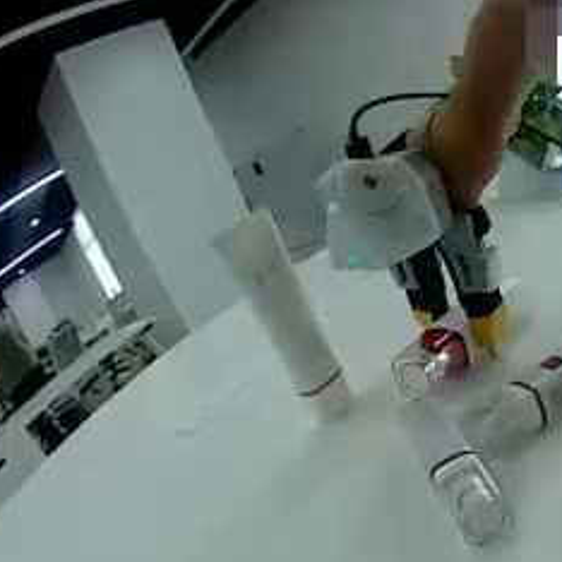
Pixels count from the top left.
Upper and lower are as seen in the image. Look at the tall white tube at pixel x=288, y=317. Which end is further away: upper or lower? lower
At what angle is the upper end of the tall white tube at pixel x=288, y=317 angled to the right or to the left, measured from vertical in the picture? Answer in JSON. {"direction": "left", "degrees": 27}
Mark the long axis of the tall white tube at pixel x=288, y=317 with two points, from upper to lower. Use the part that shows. x=238, y=217 and x=339, y=417
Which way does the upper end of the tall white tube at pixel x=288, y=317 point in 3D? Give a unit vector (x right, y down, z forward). [-0.45, -0.89, -0.09]
